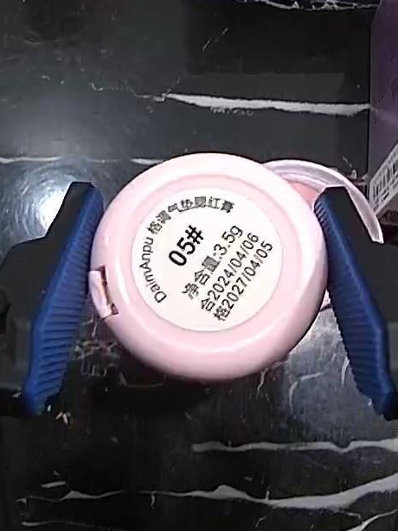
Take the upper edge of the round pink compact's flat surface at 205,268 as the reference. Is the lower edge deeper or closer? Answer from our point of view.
Closer.
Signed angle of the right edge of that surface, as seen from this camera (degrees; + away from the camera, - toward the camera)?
1
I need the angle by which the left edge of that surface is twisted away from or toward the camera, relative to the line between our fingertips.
0°.
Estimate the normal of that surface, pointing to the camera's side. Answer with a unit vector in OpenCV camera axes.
[0.00, -0.17, -0.98]
